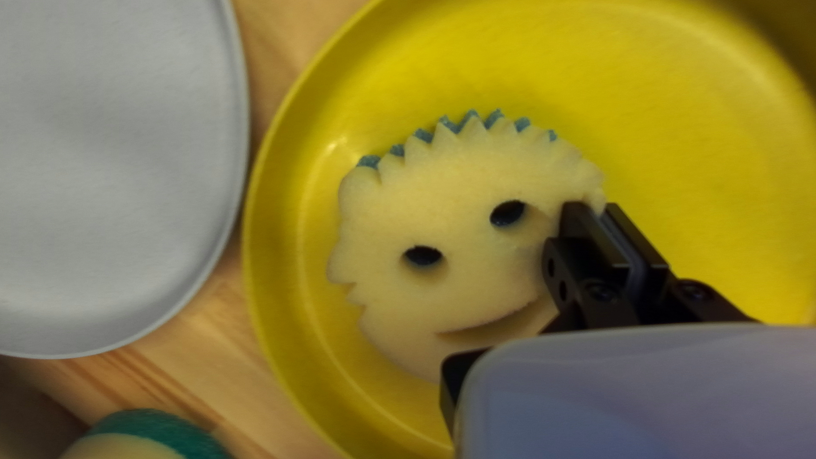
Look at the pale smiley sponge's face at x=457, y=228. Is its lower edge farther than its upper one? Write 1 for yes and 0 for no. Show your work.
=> Normal (right, down, forward): [-0.05, 0.42, -0.91]
Result: 1
